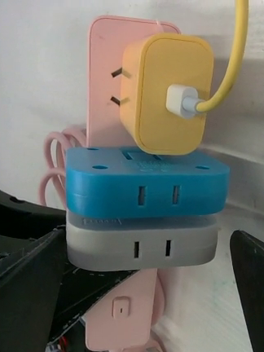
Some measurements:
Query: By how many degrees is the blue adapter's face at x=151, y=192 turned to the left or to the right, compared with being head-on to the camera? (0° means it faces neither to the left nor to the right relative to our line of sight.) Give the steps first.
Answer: Normal (right, down, forward): x=0.16, y=0.24, z=-0.96
Result: right by 13 degrees
